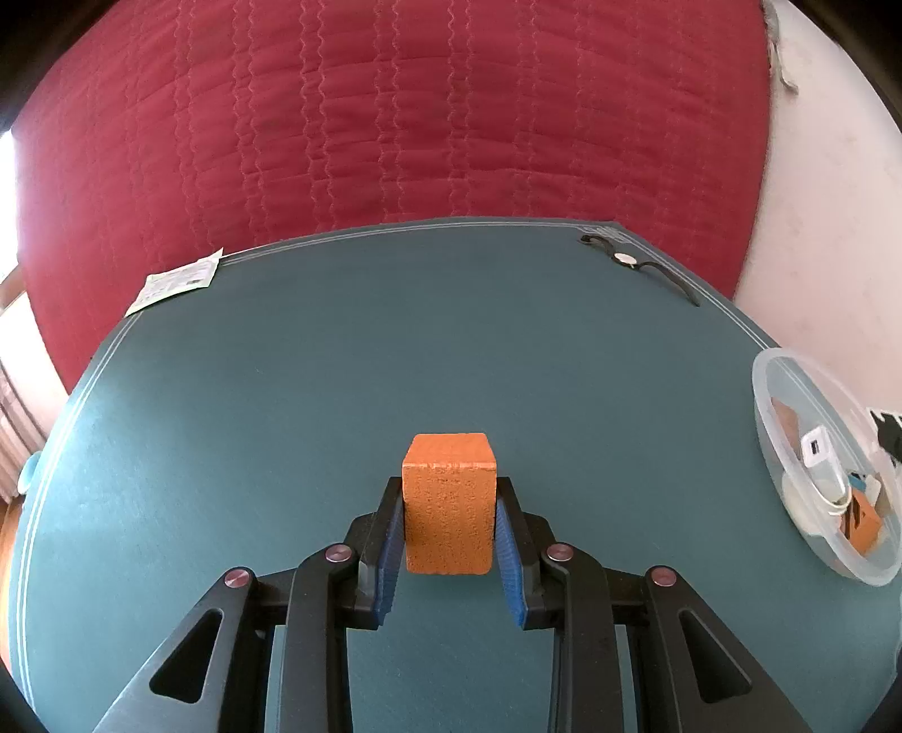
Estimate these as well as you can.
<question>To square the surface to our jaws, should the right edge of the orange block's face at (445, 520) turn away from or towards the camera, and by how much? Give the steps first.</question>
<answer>Normal (right, down, forward): [-0.06, 0.06, -1.00]
Line between the fingertips: [1.00, 0.01, 0.01]
Result: Turn it away from the camera by 4°.</answer>
